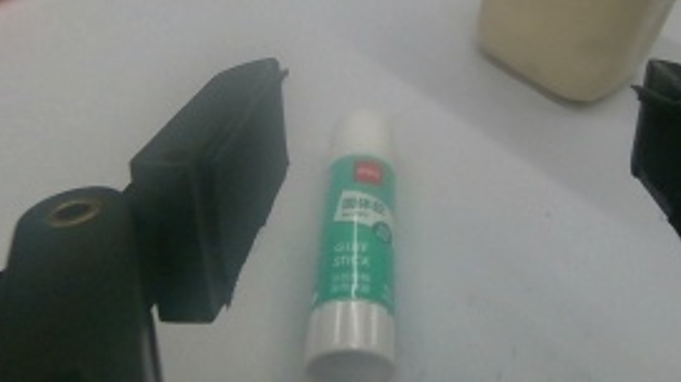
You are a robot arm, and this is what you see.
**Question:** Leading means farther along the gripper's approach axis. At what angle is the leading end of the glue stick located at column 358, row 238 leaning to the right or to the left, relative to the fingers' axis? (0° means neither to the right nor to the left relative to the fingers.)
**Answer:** 1° left

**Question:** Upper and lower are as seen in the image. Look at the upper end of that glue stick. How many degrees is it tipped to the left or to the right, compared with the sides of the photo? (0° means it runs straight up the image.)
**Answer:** 4° right

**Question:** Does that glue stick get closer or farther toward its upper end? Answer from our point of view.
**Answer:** farther

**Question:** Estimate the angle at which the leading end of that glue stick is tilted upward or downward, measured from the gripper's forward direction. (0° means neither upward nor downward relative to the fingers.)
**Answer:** 23° up

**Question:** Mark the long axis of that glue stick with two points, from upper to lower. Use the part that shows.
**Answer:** column 367, row 111 and column 348, row 381

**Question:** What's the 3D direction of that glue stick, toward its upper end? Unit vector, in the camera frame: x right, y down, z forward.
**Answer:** [0.07, -0.79, 0.60]

